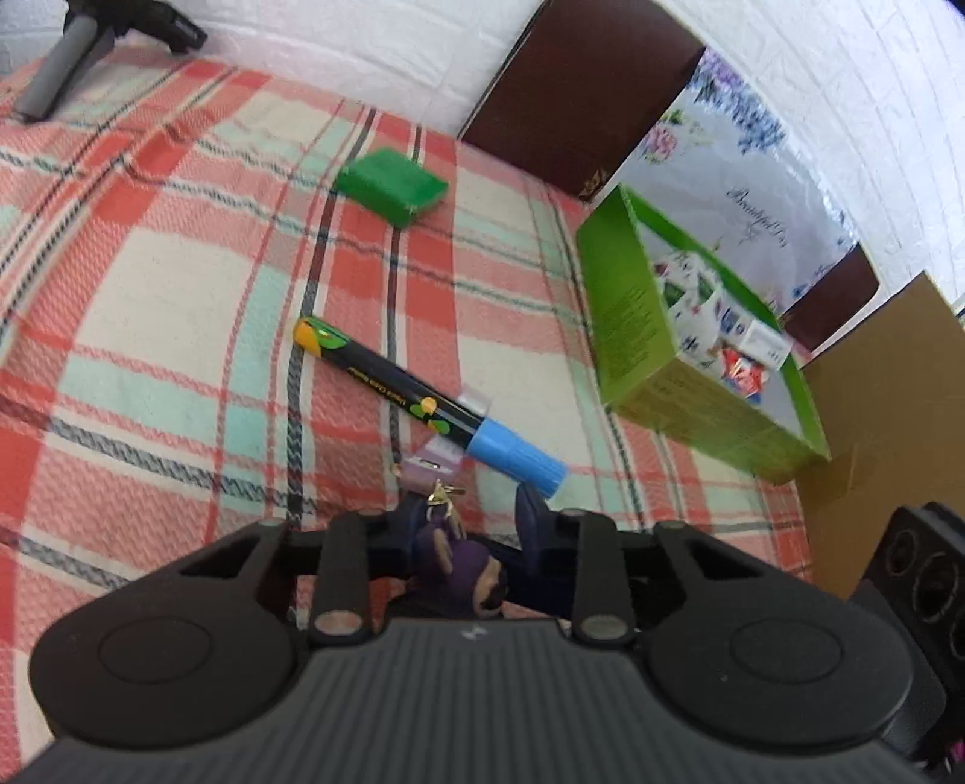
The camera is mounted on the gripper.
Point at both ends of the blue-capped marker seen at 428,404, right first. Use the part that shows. 560,484 and 297,321
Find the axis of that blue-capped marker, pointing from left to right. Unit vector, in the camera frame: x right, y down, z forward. (0.85, 0.51, -0.08)
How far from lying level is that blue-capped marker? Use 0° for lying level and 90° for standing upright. 14 degrees.
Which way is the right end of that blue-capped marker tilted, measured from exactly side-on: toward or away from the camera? Toward.
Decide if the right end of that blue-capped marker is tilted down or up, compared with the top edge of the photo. Down.
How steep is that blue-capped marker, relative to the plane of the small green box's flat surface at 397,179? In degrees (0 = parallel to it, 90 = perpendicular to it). 13 degrees.
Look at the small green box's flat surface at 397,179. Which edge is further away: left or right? Right.
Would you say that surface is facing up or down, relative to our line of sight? Up.
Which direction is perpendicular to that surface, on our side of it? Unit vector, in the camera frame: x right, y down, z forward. (0.50, -0.51, -0.70)
